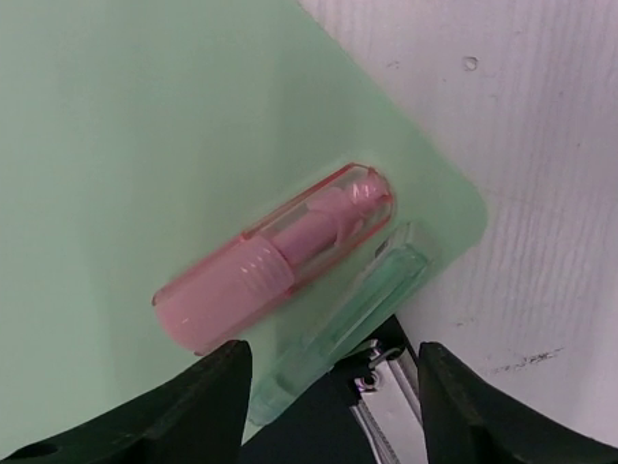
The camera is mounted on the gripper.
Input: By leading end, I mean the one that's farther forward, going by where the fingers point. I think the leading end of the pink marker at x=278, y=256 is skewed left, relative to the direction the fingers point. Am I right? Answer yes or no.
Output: no
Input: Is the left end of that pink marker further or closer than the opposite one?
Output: further
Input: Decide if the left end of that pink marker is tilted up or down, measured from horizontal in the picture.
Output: down
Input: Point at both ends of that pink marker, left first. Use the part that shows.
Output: x=170, y=336 and x=384, y=178
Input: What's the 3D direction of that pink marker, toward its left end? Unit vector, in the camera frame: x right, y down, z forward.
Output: x=-0.78, y=0.58, z=0.24
